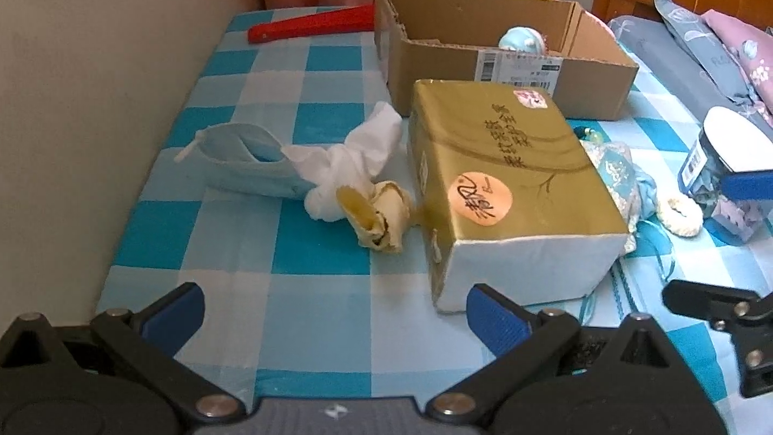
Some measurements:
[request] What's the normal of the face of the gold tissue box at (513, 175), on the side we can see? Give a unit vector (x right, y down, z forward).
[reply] (0.06, -0.64, -0.77)
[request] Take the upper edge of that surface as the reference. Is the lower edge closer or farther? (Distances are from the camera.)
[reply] Closer.
